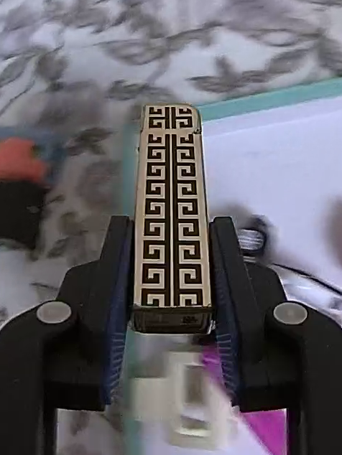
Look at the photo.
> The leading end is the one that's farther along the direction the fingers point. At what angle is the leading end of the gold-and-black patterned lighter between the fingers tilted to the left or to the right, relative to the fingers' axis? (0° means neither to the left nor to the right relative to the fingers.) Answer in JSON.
{"direction": "none", "degrees": 0}
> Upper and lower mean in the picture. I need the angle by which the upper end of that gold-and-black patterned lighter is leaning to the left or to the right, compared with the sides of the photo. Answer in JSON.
{"direction": "left", "degrees": 1}
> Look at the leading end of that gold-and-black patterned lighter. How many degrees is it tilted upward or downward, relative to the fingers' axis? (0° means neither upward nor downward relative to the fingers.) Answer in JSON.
{"direction": "up", "degrees": 23}
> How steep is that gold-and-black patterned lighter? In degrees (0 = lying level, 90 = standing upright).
20°
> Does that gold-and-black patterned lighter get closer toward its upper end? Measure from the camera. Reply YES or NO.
NO
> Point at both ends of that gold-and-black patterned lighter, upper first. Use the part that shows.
<170, 104> and <173, 333>
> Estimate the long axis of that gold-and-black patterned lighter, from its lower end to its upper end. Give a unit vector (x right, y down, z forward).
(-0.01, -0.79, 0.61)
